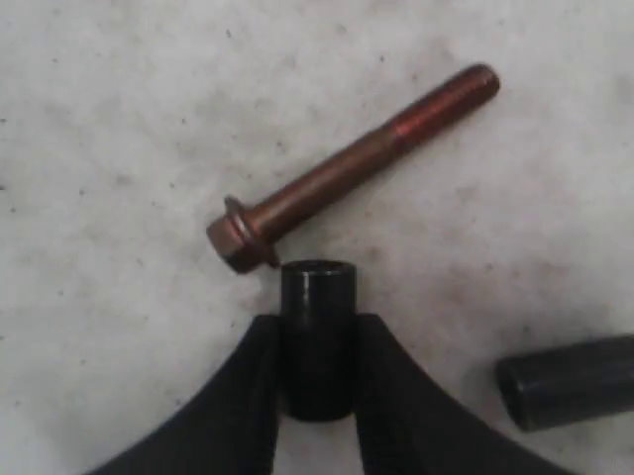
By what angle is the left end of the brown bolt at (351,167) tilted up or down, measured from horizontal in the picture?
Down by 34°
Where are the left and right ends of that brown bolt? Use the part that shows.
(219,254) and (494,71)
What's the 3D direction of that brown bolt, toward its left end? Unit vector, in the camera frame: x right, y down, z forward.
[-0.83, 0.56, -0.03]
